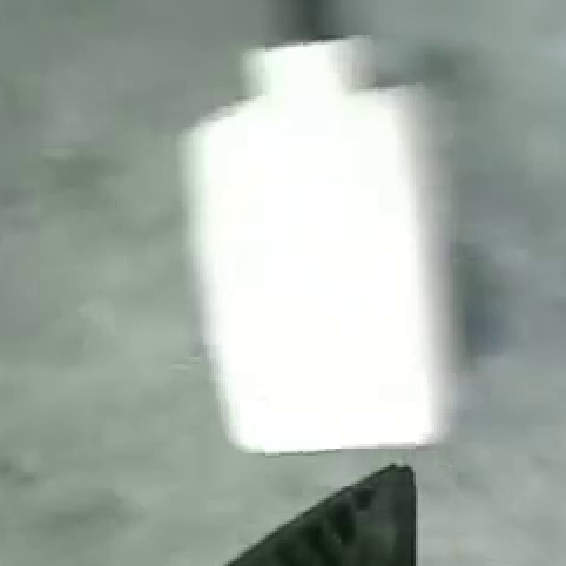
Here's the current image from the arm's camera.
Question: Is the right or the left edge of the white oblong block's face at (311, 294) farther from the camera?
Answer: The left edge.

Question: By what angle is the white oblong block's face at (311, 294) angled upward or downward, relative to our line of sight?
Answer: Downward by 19°.

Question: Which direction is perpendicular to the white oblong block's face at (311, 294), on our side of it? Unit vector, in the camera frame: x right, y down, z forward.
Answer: (-0.25, 0.31, -0.92)

